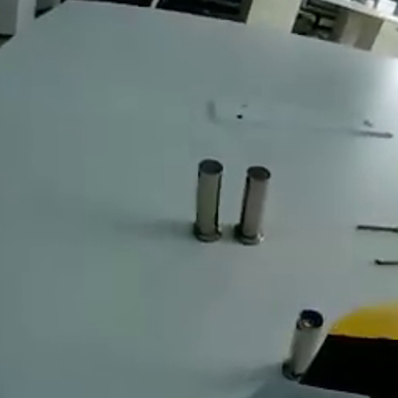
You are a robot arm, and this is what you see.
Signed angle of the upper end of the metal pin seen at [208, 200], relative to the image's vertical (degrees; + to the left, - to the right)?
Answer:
-4
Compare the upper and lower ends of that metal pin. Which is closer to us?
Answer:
Upper.
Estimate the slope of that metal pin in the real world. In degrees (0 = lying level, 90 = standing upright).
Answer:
88 degrees.
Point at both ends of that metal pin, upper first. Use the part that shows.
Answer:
[212, 159] and [206, 240]
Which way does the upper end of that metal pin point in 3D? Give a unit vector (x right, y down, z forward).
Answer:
(0.06, -0.79, -0.61)
